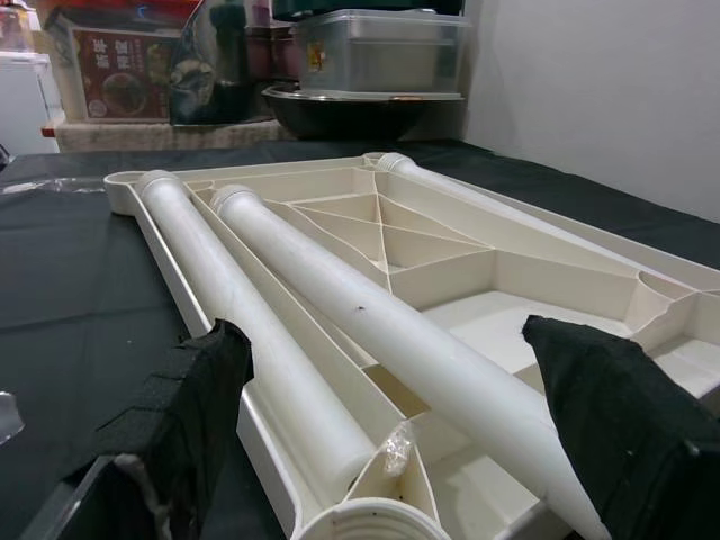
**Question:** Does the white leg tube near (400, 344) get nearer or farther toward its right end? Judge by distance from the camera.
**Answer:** nearer

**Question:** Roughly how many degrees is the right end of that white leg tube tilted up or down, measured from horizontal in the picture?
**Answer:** 40 degrees down

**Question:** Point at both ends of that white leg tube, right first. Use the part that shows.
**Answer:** (617, 525) and (218, 191)

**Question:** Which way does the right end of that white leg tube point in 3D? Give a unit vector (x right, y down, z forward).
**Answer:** x=0.54, y=0.38, z=-0.75

